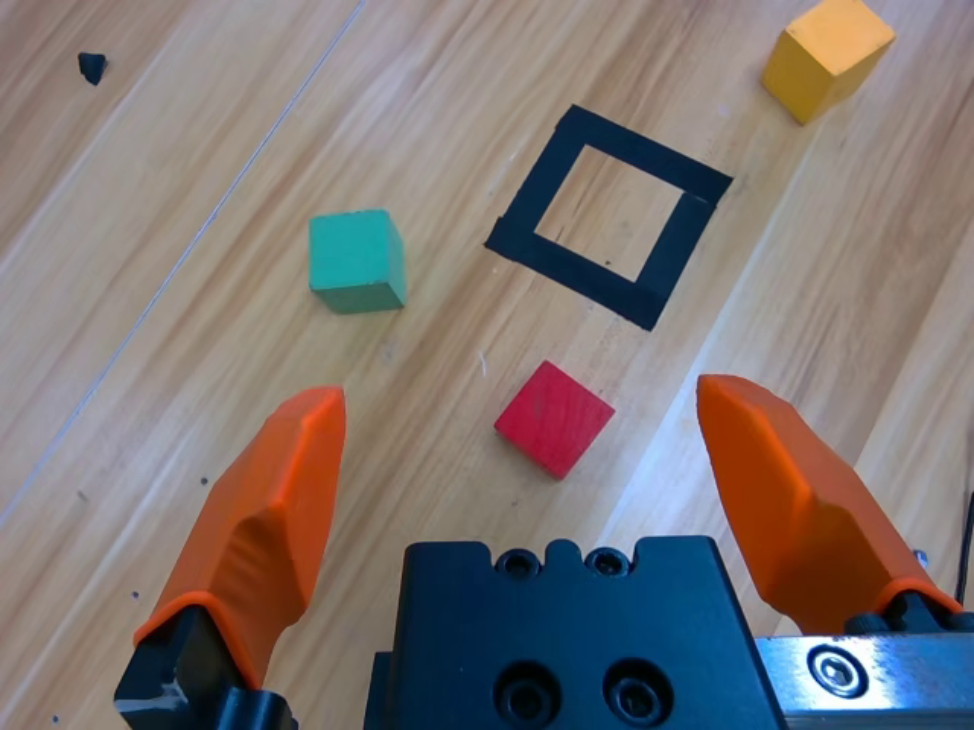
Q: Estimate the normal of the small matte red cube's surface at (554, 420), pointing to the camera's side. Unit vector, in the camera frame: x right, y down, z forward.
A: (-0.13, -0.21, -0.97)
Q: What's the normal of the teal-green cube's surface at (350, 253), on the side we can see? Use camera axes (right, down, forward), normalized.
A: (-0.10, -0.23, -0.97)
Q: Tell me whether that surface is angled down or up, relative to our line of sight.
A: Up.
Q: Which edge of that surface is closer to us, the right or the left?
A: The right edge.
